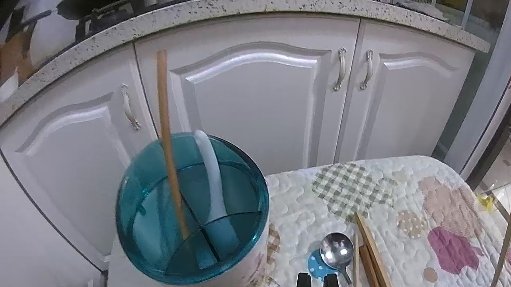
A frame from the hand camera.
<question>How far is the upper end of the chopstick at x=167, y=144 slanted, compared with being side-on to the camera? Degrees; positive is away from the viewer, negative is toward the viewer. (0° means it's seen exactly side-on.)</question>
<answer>0</answer>
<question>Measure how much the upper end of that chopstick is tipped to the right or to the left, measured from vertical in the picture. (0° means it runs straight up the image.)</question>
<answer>7 deg left</answer>
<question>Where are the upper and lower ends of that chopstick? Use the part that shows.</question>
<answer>x=162, y=49 and x=186, y=239</answer>
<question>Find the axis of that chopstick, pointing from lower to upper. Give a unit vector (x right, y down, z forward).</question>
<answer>[-0.11, -0.99, -0.06]</answer>
